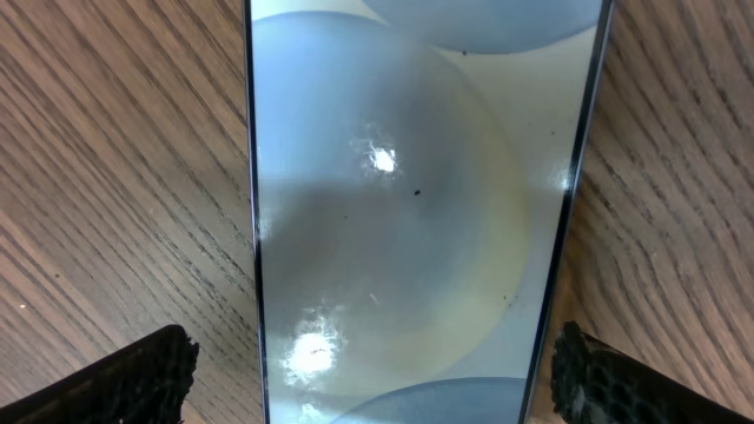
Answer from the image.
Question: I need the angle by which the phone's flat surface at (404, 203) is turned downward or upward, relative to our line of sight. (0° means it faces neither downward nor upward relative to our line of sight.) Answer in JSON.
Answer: {"direction": "down", "degrees": 14}

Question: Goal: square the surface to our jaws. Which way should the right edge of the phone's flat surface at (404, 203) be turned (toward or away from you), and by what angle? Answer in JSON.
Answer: {"turn": "away", "degrees": 7}

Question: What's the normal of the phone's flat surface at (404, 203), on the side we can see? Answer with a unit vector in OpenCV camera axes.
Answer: [-0.13, 0.27, -0.95]

